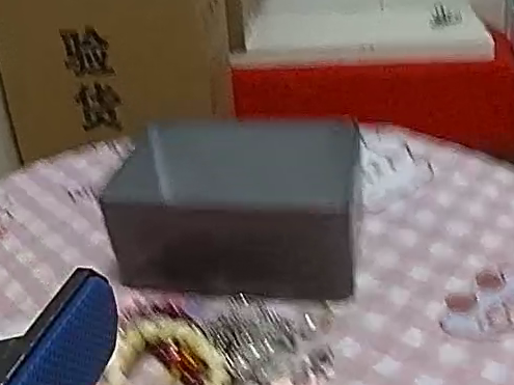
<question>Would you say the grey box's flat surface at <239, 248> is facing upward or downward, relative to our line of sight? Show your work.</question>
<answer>Normal (right, down, forward): [-0.20, 0.54, -0.82]
Result: down</answer>
